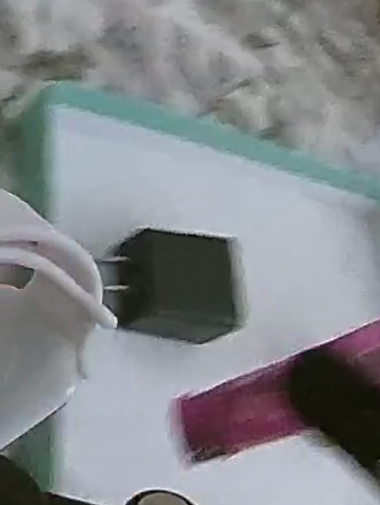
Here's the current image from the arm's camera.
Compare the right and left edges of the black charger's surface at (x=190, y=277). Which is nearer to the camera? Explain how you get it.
Normal (right, down, forward): x=0.59, y=-0.36, z=-0.72
Result: left

